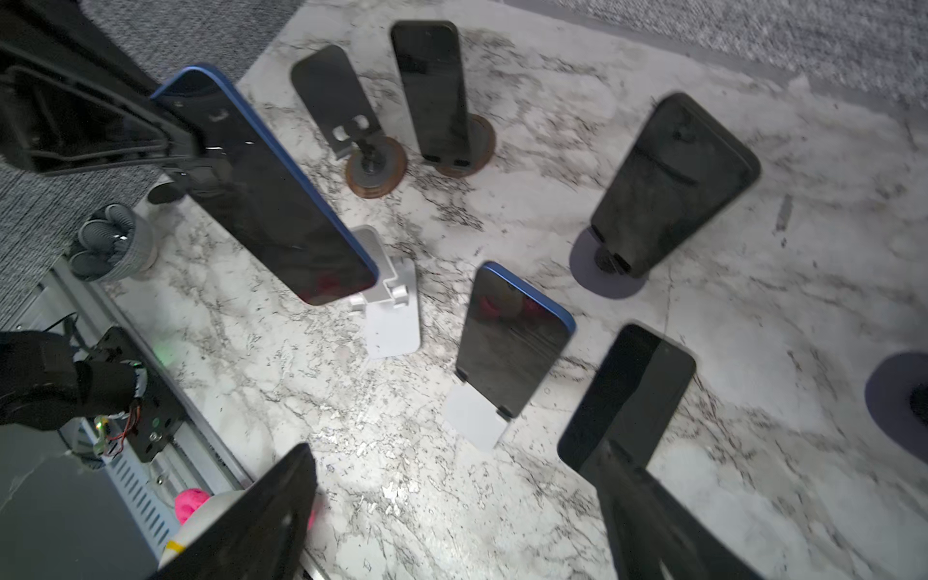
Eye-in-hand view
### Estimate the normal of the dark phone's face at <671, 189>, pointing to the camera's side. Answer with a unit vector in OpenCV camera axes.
x=-0.87, y=0.47, z=-0.15

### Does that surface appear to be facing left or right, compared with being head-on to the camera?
Left.

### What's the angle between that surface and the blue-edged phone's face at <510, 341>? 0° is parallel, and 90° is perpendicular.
28 degrees.

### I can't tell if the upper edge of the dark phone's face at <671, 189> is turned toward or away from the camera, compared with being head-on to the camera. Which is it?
Toward the camera.

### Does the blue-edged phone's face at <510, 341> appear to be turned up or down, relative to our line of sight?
Down.

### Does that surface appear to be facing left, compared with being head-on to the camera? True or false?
True.

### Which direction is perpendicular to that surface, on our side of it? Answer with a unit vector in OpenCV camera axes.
x=-0.62, y=0.56, z=-0.56

